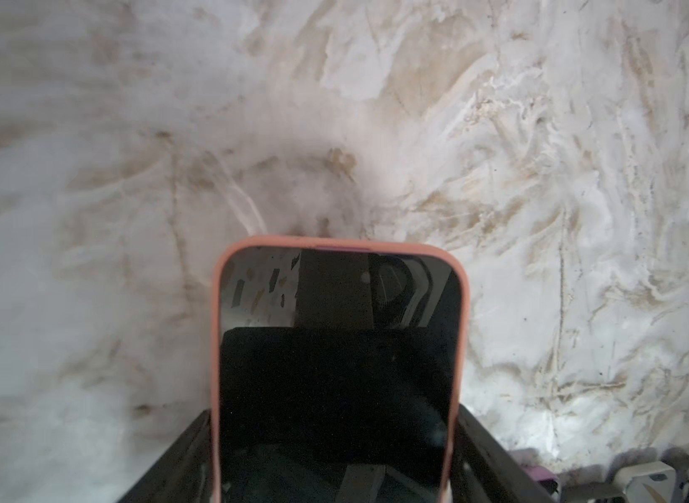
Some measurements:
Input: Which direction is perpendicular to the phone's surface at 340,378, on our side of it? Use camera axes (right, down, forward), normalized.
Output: [0.08, 0.02, -1.00]
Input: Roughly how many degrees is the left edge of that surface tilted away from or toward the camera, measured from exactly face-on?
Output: 4° toward
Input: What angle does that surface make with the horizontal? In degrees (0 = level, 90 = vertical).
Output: 20°
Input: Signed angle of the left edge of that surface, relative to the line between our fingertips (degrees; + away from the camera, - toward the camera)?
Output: -1
